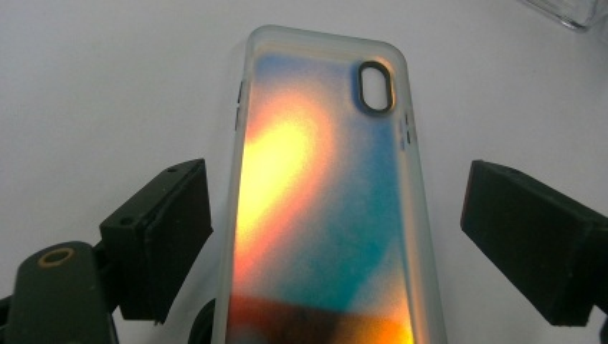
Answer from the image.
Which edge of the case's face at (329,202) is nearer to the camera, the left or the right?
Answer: the left edge
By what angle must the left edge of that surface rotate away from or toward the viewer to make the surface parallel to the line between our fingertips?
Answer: turn it 7° away from the viewer
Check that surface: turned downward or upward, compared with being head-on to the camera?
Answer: upward
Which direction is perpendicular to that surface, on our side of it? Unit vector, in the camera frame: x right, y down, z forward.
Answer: [0.13, -0.35, -0.93]
